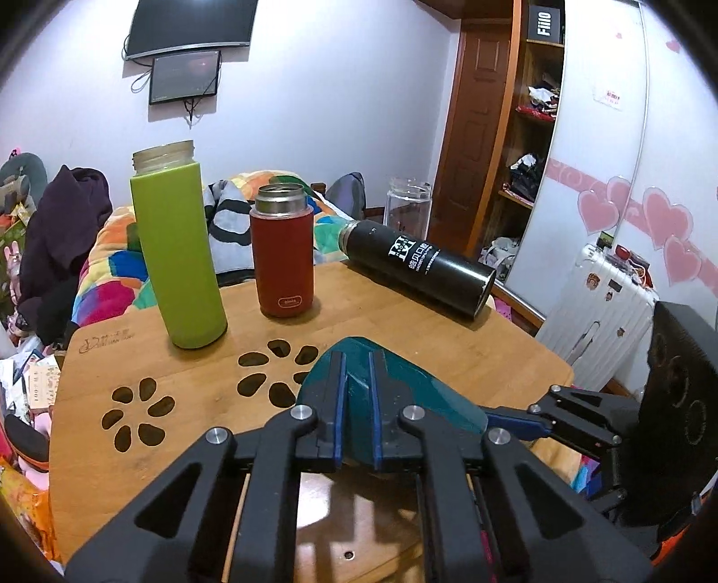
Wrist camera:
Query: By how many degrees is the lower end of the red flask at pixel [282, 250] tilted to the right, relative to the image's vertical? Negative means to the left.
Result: 5
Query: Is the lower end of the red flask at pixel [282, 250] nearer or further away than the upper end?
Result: further away
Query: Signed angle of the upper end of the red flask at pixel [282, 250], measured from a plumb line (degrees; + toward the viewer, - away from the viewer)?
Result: -3
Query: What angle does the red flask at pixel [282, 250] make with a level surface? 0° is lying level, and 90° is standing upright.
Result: 86°
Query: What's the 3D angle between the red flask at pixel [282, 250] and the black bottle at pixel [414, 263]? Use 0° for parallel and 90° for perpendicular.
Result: 84°
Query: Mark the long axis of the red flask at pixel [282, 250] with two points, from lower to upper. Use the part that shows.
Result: [290, 316] and [278, 183]
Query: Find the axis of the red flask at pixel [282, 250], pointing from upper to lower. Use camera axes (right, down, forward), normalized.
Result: x=-0.02, y=0.87, z=0.49
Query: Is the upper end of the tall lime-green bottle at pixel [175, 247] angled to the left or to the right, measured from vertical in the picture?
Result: left
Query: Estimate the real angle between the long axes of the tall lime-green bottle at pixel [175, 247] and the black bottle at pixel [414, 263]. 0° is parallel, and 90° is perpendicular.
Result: 87°
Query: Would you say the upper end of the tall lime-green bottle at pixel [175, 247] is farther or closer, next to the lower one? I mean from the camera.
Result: closer
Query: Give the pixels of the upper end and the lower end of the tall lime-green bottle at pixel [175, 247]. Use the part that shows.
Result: [163, 145] and [203, 346]
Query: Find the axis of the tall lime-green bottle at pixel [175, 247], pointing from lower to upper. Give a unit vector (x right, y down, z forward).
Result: x=0.07, y=-0.85, z=-0.52
